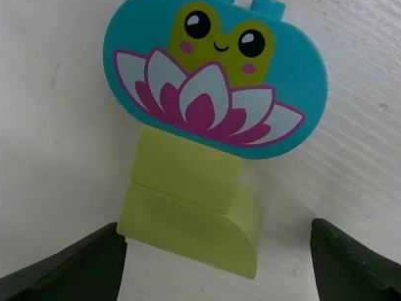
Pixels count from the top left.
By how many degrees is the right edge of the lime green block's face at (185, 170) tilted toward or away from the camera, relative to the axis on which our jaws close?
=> 6° toward the camera
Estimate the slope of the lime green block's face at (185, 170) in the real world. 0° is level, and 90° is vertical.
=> 1°
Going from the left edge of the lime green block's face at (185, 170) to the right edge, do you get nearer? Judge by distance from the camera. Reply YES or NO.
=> YES
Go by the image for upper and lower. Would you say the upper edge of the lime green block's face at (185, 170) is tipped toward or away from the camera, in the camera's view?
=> Toward the camera
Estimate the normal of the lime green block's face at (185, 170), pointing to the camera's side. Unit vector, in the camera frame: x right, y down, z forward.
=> (-0.17, 0.26, -0.95)
